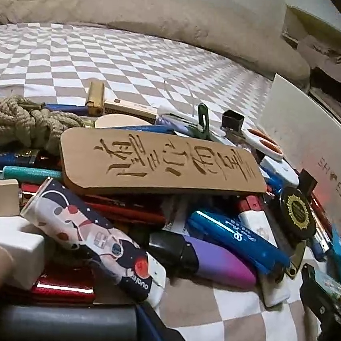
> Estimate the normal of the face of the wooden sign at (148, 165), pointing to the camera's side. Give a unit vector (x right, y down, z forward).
(0.49, -0.56, -0.67)
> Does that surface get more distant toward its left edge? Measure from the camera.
Nope.
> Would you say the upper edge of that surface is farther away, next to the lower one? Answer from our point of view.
Yep.
